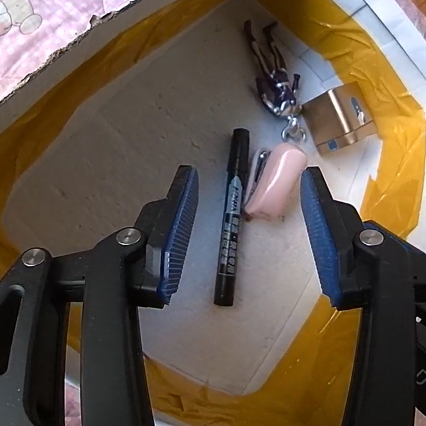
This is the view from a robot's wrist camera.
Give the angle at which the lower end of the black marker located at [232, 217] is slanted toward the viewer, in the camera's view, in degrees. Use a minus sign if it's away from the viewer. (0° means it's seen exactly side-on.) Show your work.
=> Ends: lower [222, 306]; upper [242, 127]
Axis, upper to lower (right, down, forward): (-0.13, 0.98, -0.12)
Result: 7
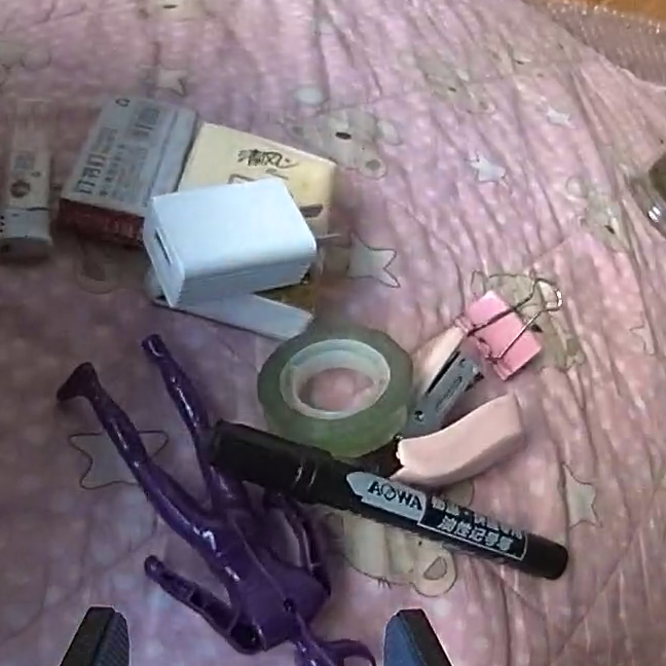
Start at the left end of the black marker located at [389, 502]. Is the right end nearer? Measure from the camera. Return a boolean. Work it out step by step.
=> Ends: right [566, 565]; left [210, 438]
Axis, left to right (right, down, forward): (0.88, 0.37, 0.28)
Result: False
